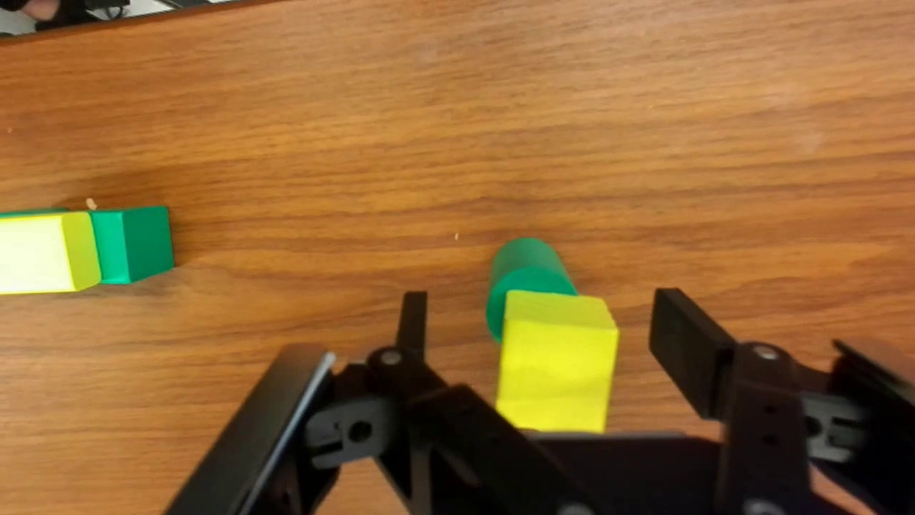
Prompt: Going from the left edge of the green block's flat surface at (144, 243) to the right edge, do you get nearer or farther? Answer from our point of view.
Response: Farther

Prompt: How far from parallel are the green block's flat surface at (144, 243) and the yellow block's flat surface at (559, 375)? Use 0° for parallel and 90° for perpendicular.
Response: 89°

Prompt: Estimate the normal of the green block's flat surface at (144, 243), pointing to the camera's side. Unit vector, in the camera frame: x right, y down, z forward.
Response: (1.00, -0.01, -0.09)

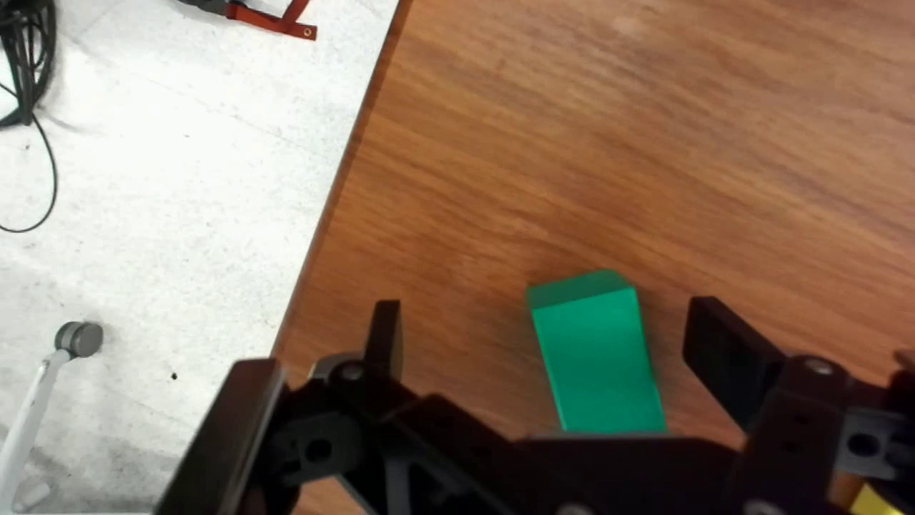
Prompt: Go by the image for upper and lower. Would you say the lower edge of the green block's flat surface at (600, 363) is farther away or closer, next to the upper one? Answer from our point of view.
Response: Farther away

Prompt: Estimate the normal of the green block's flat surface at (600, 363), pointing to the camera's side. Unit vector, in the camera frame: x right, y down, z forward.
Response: (-0.17, 0.10, -0.98)

